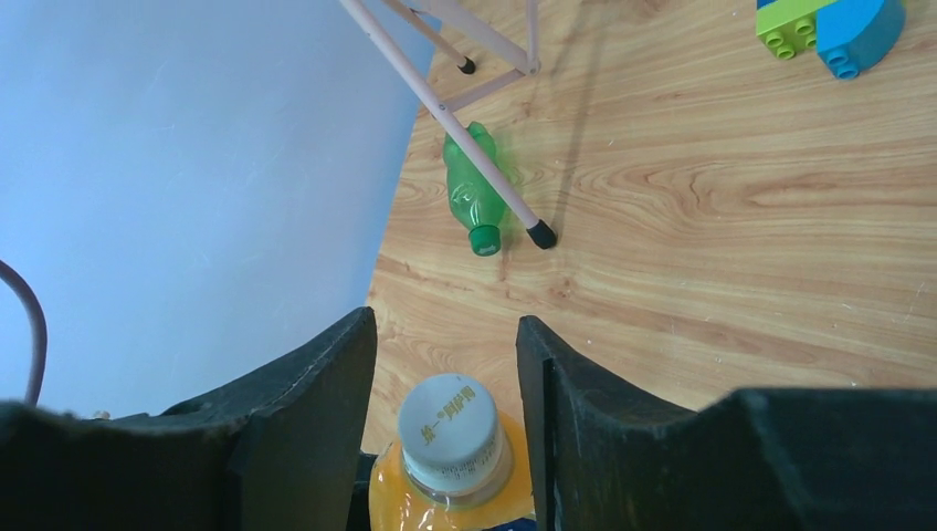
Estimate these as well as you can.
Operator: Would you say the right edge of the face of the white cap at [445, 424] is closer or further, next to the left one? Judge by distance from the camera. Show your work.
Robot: Normal (right, down, forward): x=-0.10, y=-0.66, z=-0.74
Result: Closer.
